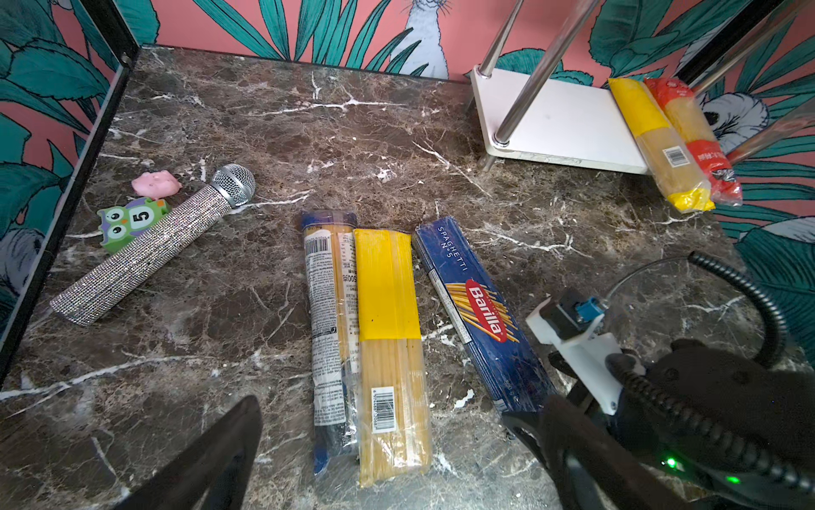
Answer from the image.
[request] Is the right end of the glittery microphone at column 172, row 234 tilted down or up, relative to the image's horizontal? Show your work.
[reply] Ends: right column 252, row 174; left column 64, row 316
Result: up
